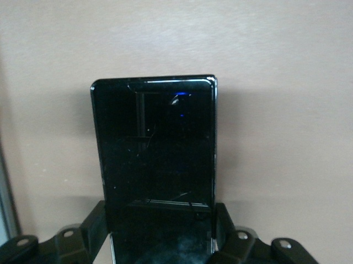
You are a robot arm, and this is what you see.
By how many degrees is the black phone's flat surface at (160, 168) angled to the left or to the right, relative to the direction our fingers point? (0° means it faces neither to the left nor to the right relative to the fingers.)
to the left by 7 deg
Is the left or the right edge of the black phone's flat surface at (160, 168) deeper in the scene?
the left edge
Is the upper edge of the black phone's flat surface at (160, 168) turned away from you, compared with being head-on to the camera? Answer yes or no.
no
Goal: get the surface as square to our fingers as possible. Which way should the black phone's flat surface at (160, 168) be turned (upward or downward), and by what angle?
turn it upward by 9 deg
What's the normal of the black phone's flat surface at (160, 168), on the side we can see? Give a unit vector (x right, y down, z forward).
[-0.11, 0.26, -0.96]
